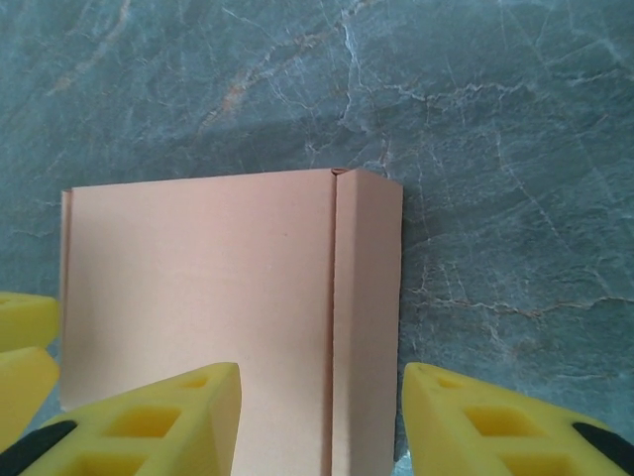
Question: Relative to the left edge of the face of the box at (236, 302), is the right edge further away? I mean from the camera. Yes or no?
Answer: No

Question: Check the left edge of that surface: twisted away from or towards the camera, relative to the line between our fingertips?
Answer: Away from the camera

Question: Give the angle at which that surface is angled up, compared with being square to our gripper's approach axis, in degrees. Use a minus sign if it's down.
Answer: 27

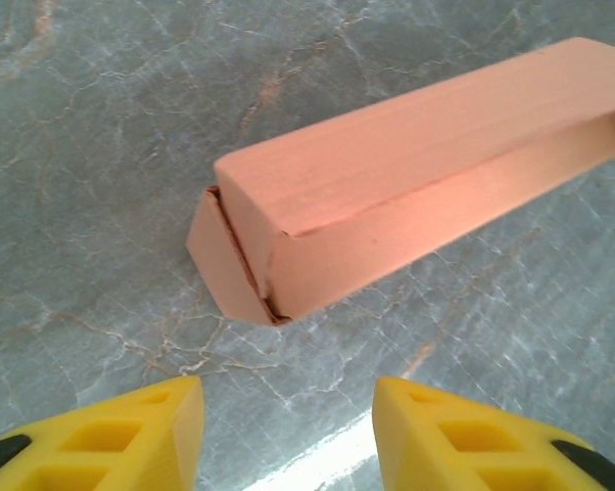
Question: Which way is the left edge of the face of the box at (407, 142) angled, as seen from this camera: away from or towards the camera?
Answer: Towards the camera

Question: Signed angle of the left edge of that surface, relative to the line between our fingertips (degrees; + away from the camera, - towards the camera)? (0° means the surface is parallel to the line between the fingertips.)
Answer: -4

